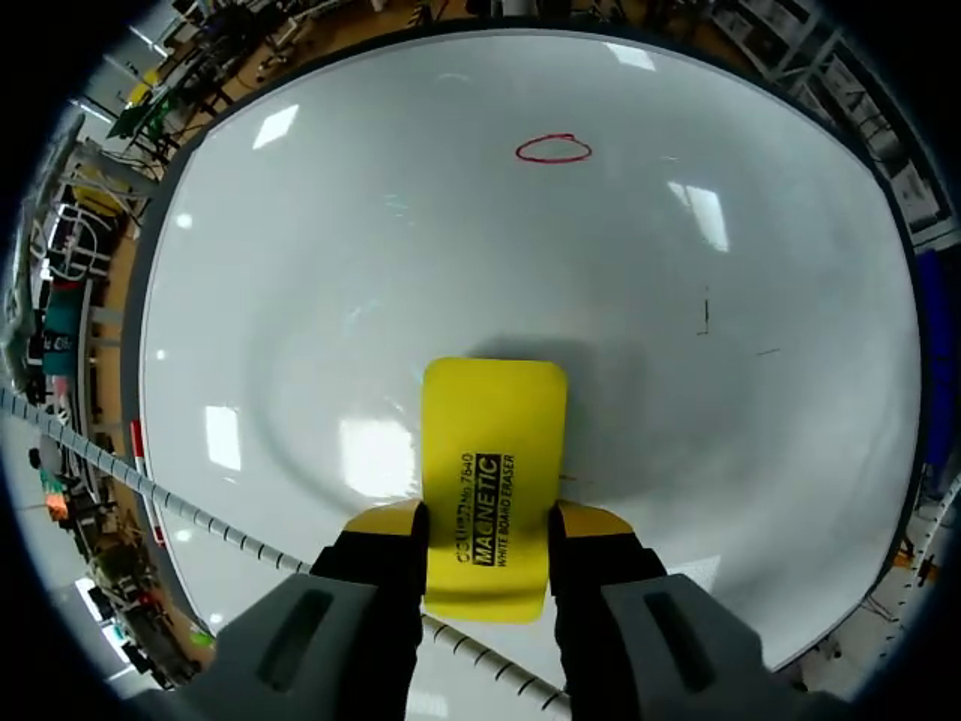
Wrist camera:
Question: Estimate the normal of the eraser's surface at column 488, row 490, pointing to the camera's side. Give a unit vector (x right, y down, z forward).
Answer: (-0.05, -0.11, -0.99)

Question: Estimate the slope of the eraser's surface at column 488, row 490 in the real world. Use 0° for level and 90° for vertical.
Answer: 5 degrees

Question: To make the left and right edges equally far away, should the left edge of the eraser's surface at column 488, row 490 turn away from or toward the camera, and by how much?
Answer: Turn it 2 degrees toward the camera

